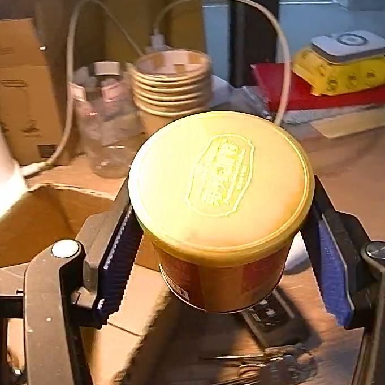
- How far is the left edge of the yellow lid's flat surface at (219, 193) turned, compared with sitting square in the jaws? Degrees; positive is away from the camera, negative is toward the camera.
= 1
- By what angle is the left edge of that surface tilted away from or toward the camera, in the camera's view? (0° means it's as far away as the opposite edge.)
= 2° away from the camera.
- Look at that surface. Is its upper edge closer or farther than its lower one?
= Farther.
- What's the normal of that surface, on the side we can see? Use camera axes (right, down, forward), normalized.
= (-0.08, -0.56, -0.82)
